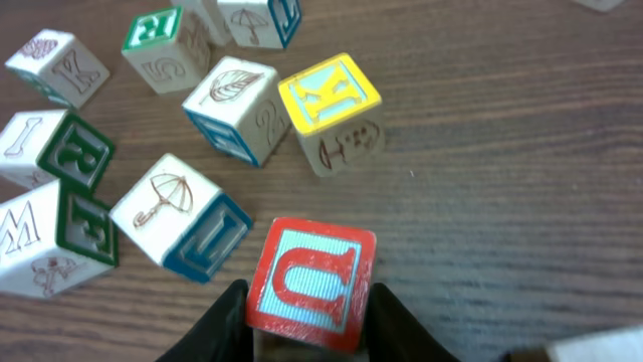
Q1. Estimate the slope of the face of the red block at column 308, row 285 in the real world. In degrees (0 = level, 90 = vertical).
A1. 5 deg

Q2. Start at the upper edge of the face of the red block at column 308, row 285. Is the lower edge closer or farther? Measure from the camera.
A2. Closer

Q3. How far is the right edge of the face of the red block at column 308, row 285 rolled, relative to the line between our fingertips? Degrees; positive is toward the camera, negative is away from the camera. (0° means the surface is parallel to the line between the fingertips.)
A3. 7

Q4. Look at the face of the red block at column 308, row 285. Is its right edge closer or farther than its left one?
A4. Closer

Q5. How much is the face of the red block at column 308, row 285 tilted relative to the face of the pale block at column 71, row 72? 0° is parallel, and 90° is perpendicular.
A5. 89 deg

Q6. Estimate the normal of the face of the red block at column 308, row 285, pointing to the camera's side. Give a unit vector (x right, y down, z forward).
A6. [-0.12, -0.50, -0.86]

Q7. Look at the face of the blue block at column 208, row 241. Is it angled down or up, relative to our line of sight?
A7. Down

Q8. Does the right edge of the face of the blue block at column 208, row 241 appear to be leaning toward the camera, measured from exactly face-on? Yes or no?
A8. No

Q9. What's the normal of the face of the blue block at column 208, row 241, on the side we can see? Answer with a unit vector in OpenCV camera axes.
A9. [0.79, 0.43, -0.44]

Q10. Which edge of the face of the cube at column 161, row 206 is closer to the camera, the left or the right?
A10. Right

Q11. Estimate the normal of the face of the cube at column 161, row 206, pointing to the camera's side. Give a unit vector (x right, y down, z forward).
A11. [-0.20, -0.46, -0.87]

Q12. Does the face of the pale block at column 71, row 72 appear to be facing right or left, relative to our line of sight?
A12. Right

